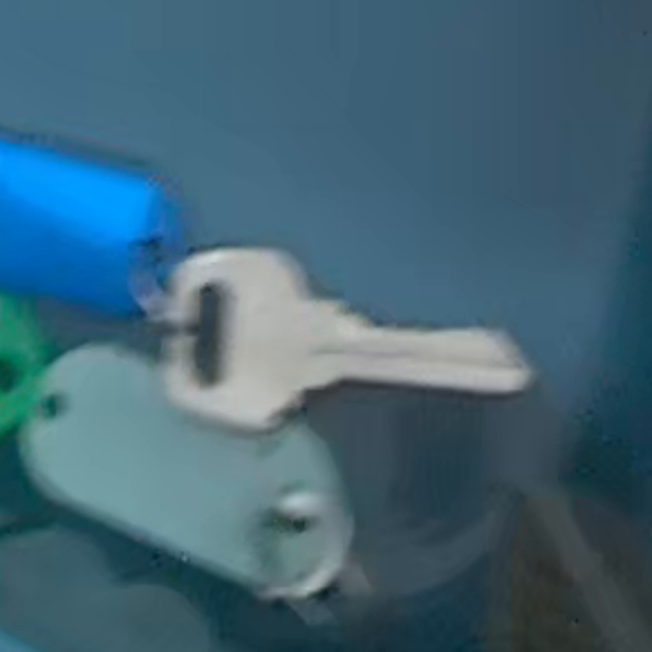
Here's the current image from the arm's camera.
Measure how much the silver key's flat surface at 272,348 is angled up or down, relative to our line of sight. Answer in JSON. {"direction": "up", "degrees": 11}
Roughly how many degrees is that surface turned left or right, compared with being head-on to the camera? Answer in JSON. {"direction": "right", "degrees": 1}
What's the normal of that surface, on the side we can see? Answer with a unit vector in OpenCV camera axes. [0.05, -0.21, -0.98]
